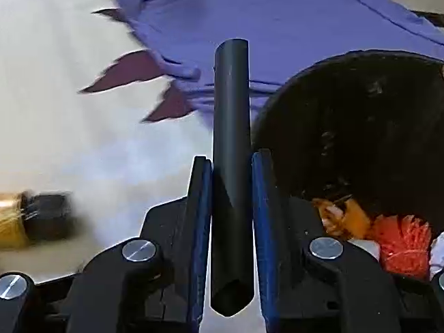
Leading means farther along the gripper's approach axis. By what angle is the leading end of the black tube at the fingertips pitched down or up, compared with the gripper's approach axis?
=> 33° up
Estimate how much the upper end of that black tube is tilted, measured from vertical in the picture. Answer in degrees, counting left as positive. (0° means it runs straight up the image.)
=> 0
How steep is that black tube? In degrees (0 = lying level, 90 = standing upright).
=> 7°
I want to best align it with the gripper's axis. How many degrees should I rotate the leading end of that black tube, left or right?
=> 0°
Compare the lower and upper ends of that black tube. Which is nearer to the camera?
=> Lower
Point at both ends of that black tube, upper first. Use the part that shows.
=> (231, 39) and (232, 315)
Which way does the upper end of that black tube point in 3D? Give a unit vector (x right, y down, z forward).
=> [0.01, -0.89, 0.46]
